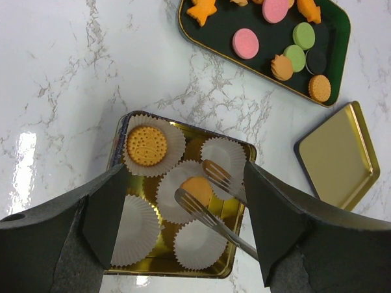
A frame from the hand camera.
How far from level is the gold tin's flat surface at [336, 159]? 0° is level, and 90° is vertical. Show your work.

Normal (right, down, forward): [0.45, 0.05, -0.89]
Up: [0.44, 0.03, -0.90]
Result: 1 degree

